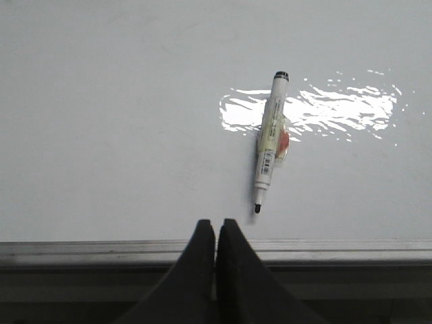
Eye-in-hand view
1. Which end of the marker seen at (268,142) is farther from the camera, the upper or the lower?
The upper end.
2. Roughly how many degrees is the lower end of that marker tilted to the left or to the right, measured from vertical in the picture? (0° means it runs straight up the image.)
10° to the left.
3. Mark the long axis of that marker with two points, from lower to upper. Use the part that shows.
(256,212) and (280,71)
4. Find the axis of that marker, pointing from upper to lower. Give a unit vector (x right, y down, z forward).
x=-0.21, y=0.94, z=-0.27
